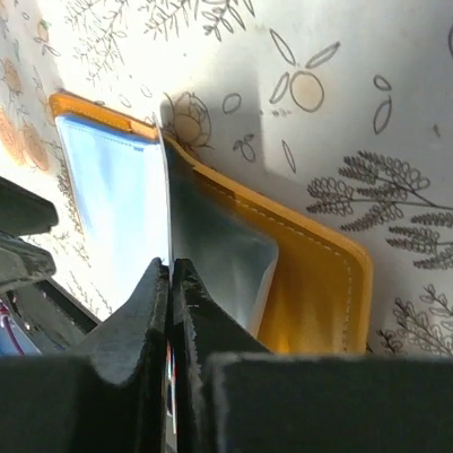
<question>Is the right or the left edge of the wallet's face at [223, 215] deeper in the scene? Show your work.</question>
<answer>Normal (right, down, forward): x=-0.69, y=0.38, z=-0.62
Result: left</answer>
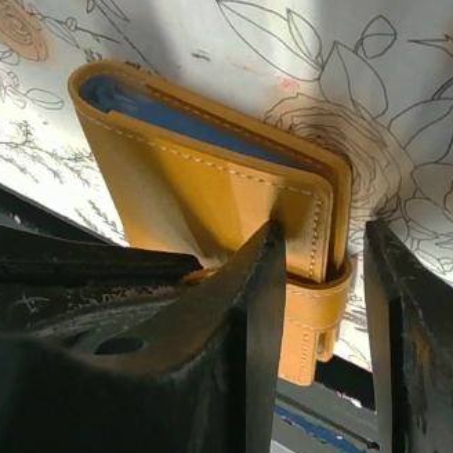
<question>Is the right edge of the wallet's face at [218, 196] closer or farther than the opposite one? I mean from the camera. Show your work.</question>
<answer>Normal (right, down, forward): x=-0.47, y=0.74, z=-0.49
Result: closer</answer>
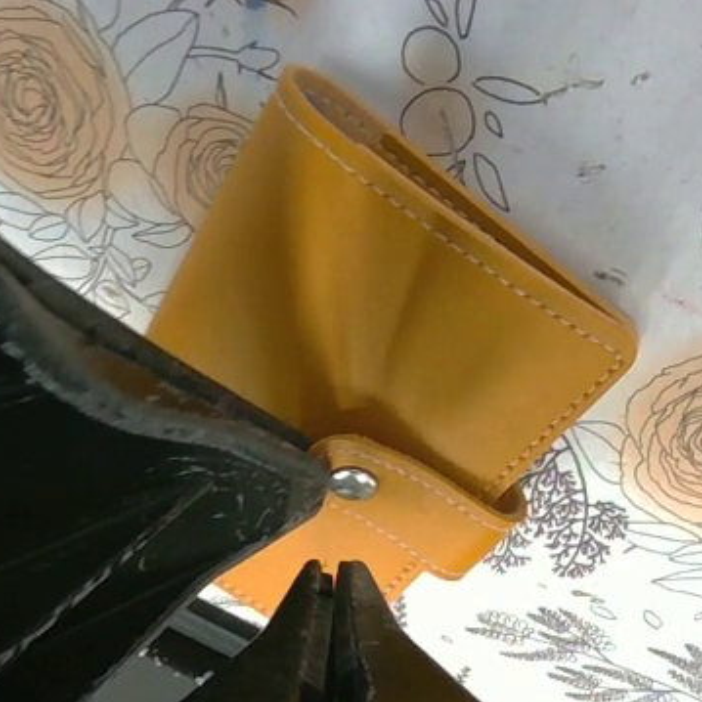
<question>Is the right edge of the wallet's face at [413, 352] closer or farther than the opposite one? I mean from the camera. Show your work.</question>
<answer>Normal (right, down, forward): x=-0.22, y=0.46, z=-0.86
Result: closer</answer>
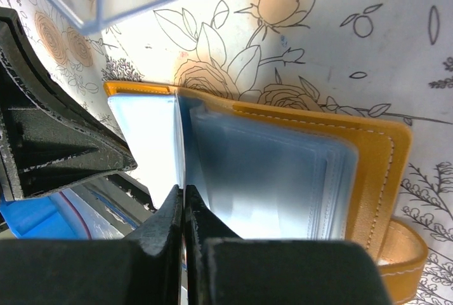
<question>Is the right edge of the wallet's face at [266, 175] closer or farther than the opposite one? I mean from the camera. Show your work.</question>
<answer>Normal (right, down, forward): x=-0.55, y=0.50, z=-0.67
Result: closer</answer>
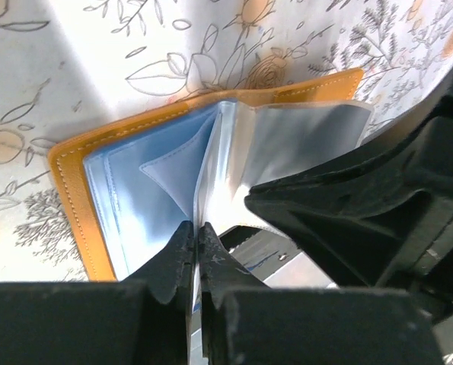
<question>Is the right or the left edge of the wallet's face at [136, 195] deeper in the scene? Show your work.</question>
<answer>Normal (right, down, forward): x=0.59, y=0.55, z=-0.59
Result: right</answer>
